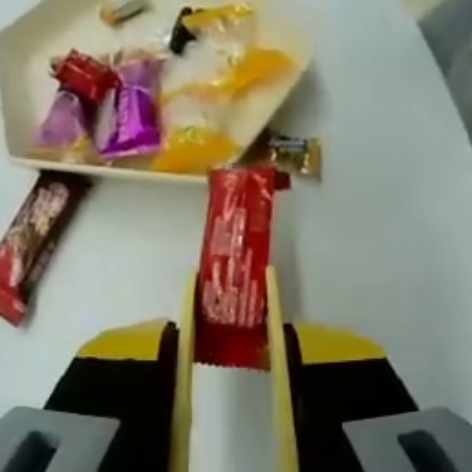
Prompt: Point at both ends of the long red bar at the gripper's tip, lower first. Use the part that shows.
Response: 225,366 and 242,165

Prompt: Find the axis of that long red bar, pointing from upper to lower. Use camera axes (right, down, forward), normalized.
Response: x=-0.08, y=0.93, z=-0.36

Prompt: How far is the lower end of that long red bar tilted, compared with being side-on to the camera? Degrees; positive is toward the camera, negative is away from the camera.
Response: 18

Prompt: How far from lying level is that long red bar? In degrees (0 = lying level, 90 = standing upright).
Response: 1 degree

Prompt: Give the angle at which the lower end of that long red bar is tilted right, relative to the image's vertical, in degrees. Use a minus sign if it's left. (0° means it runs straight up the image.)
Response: -5

